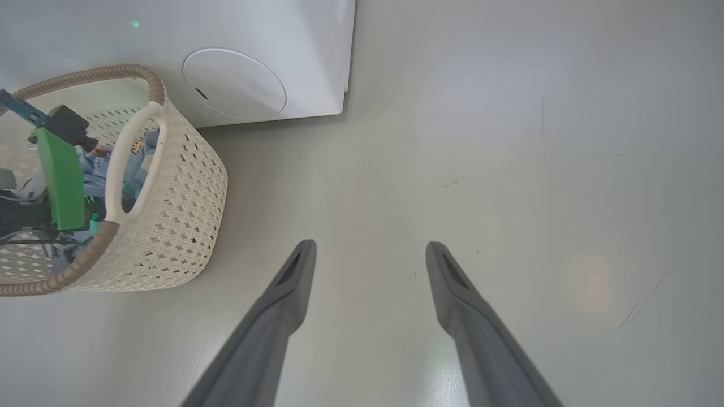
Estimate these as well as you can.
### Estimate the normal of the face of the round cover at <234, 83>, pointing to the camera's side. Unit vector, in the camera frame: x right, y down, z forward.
[-0.02, 0.94, -0.34]

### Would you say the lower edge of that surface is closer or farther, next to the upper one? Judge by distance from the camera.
farther

